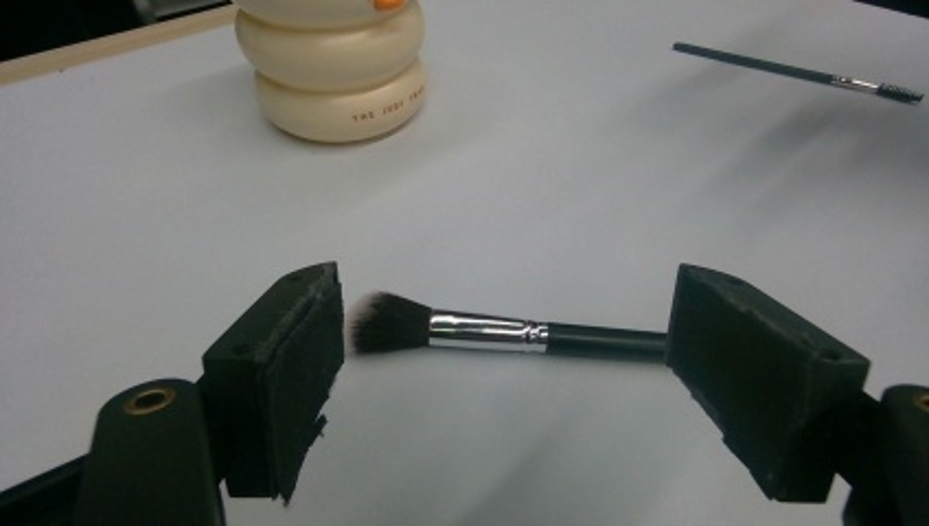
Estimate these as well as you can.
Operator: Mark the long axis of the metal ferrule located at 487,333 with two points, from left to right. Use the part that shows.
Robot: 429,327 and 547,338
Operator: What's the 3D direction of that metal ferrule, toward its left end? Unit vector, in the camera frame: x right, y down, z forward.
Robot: [-0.99, -0.10, -0.05]
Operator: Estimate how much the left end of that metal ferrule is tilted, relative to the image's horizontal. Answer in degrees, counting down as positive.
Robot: -5
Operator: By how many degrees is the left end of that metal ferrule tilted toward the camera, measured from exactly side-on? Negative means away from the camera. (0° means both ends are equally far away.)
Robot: 6
